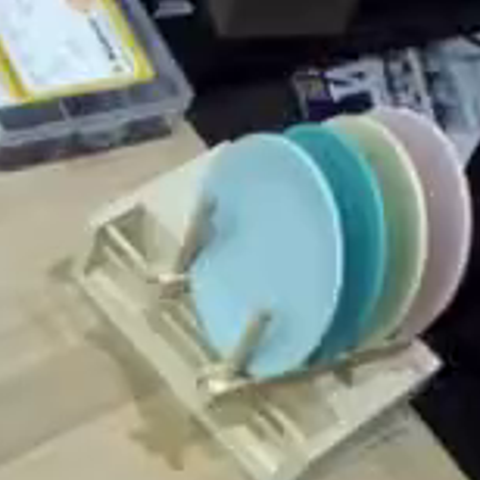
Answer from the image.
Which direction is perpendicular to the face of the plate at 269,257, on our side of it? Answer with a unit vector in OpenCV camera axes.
(-0.78, 0.09, -0.62)
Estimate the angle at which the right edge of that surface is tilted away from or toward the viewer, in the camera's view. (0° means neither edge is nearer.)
toward the viewer by 50°
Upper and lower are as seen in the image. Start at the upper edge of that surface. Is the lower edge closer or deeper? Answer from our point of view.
deeper
